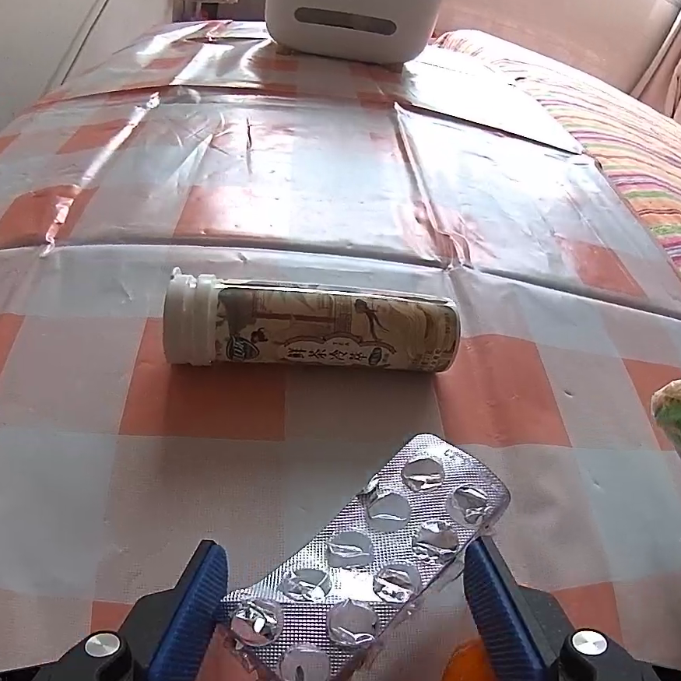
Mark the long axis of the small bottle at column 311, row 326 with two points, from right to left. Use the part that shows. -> column 459, row 339 and column 163, row 319
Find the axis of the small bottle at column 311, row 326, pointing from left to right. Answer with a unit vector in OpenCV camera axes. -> [0.98, 0.07, 0.19]
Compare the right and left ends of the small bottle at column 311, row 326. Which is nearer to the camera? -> The left end.
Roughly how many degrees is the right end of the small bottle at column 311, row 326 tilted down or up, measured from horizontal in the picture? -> 4 degrees down.
